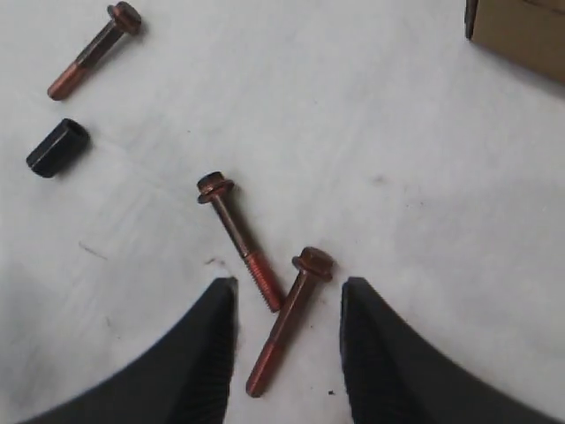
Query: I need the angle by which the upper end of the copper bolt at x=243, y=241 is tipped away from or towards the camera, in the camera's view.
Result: Away by 6 degrees.
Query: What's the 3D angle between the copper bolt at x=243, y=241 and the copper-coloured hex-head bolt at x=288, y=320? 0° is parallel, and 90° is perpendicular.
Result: 58 degrees.
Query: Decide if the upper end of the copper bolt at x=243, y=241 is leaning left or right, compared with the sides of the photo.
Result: Left.
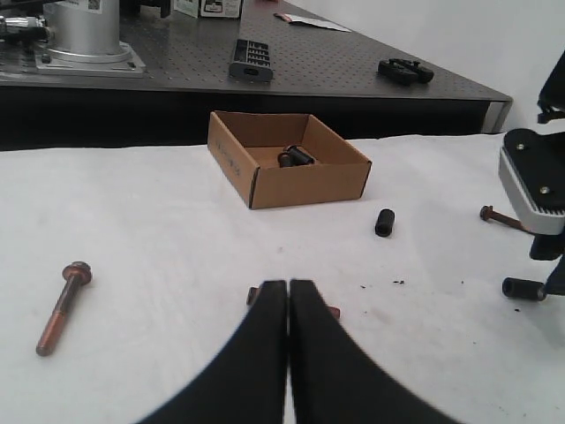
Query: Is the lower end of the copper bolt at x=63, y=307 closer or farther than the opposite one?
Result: Closer.
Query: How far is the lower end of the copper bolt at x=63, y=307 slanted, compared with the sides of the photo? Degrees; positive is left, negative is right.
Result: 24
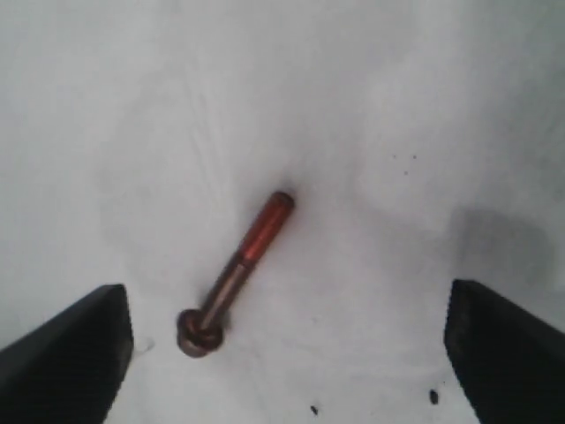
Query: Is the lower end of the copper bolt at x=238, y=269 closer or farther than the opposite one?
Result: Farther.
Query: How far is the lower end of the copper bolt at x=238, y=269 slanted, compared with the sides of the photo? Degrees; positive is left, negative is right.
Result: 32
